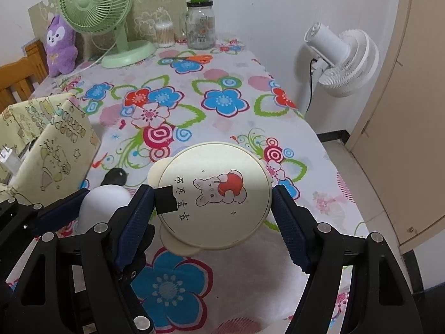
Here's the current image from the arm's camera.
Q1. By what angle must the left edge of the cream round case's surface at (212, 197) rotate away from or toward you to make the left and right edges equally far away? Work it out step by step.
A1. Normal (right, down, forward): (-0.04, -0.47, -0.88)
Result: turn it 5 degrees toward me

